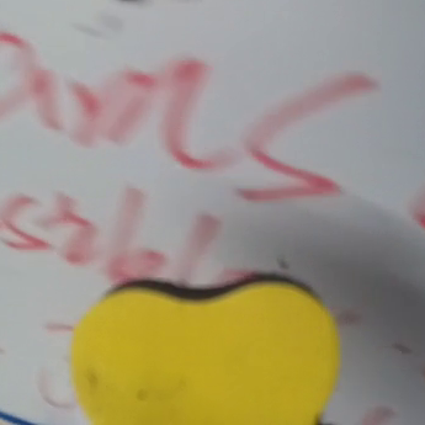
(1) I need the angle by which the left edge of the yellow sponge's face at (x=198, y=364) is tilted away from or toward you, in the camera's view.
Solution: Away by 3 deg.
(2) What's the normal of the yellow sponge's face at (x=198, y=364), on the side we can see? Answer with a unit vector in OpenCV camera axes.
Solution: x=-0.03, y=-0.08, z=-1.00
